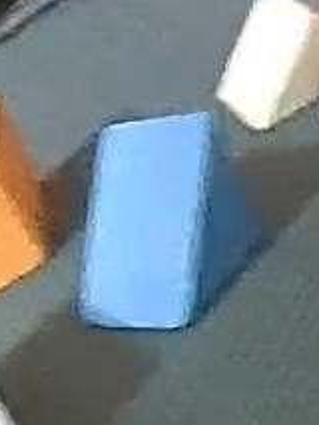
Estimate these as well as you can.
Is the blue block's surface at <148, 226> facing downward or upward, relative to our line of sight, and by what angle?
13° up
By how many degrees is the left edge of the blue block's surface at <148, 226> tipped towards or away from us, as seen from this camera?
45° away
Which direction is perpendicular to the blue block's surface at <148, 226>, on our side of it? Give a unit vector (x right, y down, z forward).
(-0.69, -0.17, -0.71)
